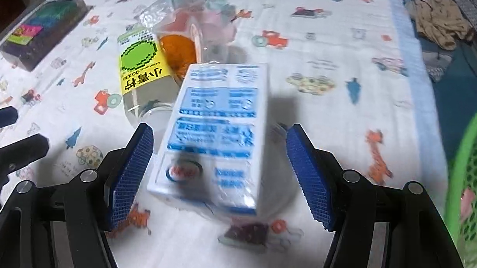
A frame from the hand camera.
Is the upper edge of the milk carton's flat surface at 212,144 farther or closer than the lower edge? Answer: farther
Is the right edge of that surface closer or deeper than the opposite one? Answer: closer
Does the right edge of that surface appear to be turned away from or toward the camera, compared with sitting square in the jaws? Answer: toward the camera
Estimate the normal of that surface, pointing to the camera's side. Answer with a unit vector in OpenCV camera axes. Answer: x=-0.11, y=-0.49, z=-0.87
